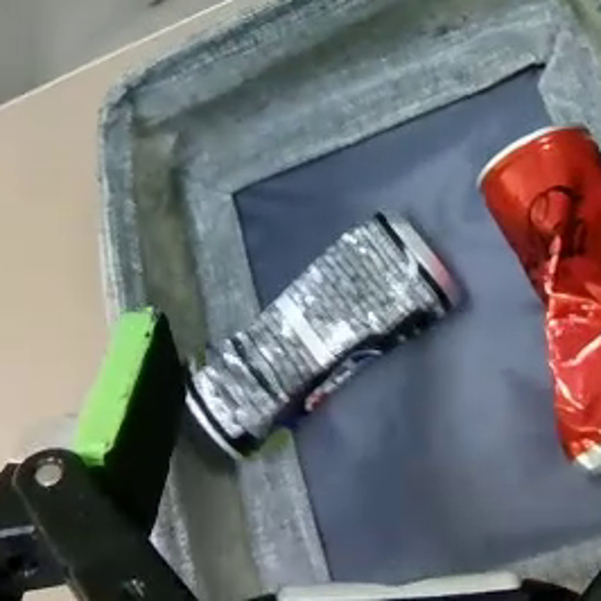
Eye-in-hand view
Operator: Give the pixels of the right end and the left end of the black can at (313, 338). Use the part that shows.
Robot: (427, 243) and (196, 429)
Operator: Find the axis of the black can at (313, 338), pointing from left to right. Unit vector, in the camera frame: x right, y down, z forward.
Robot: (0.75, -0.62, -0.21)
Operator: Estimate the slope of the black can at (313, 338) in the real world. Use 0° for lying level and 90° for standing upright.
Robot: 6°
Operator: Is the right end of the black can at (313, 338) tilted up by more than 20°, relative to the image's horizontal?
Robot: Yes
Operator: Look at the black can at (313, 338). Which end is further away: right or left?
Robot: The left end
